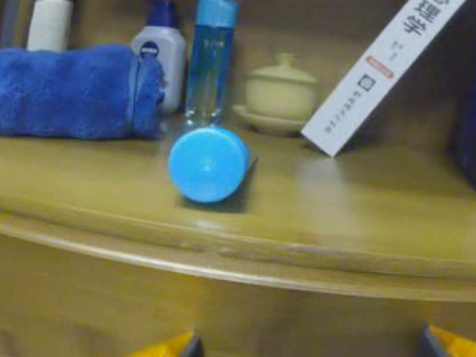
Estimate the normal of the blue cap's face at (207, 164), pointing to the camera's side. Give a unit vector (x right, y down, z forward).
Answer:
x=0.01, y=0.26, z=-0.97
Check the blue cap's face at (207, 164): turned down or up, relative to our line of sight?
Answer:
down
